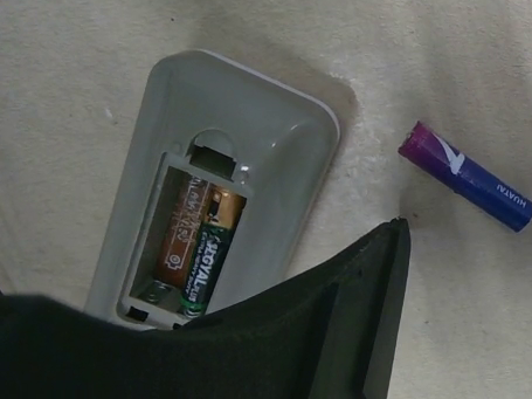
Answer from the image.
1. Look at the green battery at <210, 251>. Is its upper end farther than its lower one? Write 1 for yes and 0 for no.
0
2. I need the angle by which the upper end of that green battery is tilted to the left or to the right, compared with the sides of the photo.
19 degrees to the right.
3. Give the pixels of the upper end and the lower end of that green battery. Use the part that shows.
<232, 190> and <187, 317>
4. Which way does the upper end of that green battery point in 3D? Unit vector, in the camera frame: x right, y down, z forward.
(0.26, -0.80, -0.54)
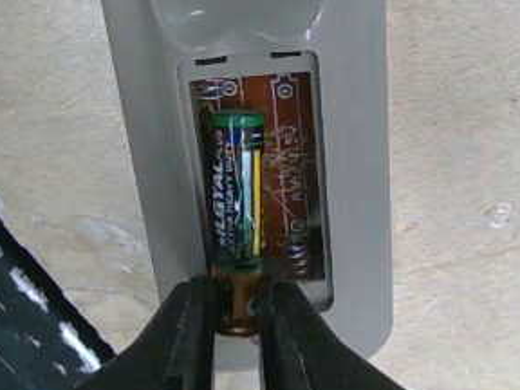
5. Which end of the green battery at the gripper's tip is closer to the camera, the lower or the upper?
The upper end.
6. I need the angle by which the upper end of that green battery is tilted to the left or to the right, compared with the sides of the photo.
0 degrees.
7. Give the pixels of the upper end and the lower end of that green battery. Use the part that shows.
<237, 110> and <236, 271>
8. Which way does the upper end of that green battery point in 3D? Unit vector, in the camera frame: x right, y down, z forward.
(0.02, -0.92, -0.39)
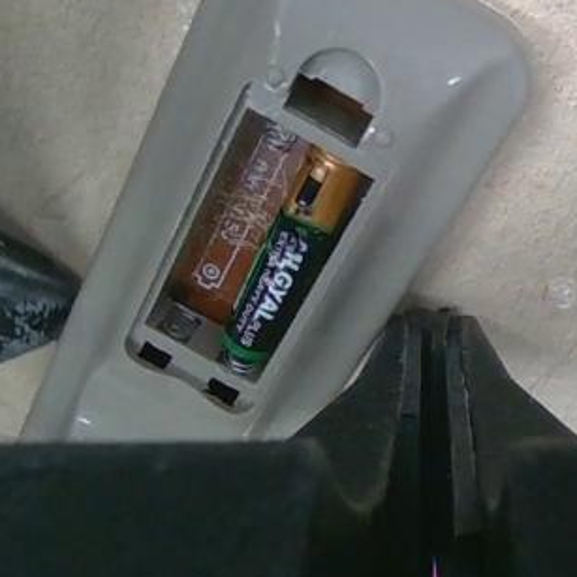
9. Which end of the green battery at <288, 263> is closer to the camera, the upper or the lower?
The upper end.
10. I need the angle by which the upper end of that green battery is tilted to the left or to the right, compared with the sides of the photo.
26 degrees to the right.
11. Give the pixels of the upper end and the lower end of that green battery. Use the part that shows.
<339, 159> and <234, 372>
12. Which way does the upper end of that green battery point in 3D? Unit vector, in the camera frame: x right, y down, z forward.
(0.36, -0.75, -0.56)
